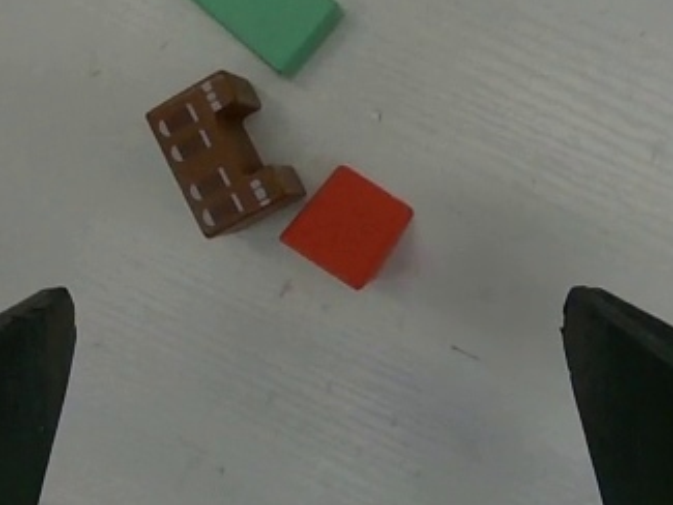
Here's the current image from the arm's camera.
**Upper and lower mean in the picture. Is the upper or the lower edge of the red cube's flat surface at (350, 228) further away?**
Upper.

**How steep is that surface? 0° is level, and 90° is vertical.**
42 degrees.

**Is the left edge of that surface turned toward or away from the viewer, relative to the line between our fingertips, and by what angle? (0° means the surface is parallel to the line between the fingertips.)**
14 degrees toward.

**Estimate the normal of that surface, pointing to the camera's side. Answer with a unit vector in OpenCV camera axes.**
x=0.24, y=-0.47, z=-0.85

